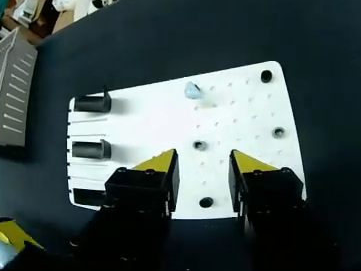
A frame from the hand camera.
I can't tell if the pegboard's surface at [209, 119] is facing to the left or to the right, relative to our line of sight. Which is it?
Left.
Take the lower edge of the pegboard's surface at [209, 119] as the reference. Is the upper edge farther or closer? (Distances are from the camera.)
Farther.
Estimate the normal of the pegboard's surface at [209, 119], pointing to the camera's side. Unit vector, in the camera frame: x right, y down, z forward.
x=-0.32, y=-0.10, z=-0.94
